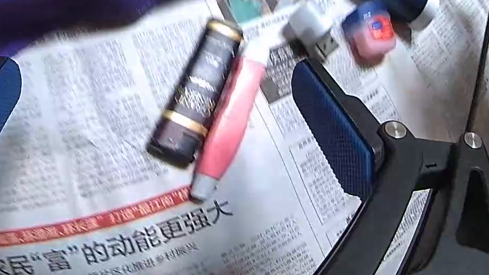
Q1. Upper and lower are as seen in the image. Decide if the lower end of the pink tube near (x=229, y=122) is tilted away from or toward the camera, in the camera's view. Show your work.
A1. Ends: lower (x=195, y=201); upper (x=257, y=41)
Axis, upper to lower (right, down, forward): (-0.30, 0.92, -0.24)
Result: toward

